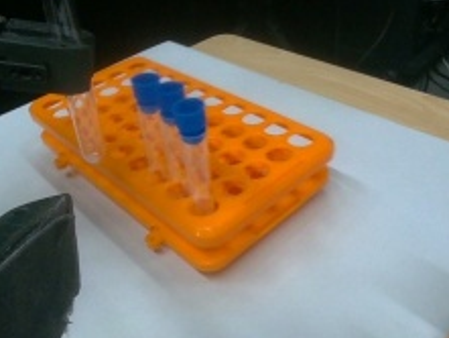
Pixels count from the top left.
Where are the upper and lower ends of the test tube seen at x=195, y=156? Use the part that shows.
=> x=188, y=98 and x=202, y=213
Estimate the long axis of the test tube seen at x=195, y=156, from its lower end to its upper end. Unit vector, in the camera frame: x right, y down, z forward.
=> x=-0.05, y=-0.76, z=-0.65
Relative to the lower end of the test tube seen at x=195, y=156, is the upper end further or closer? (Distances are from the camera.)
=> closer
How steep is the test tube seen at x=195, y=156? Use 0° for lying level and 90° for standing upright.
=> 86°
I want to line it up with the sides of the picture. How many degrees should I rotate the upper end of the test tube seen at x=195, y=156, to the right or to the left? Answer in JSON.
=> {"turn": "right", "degrees": 7}
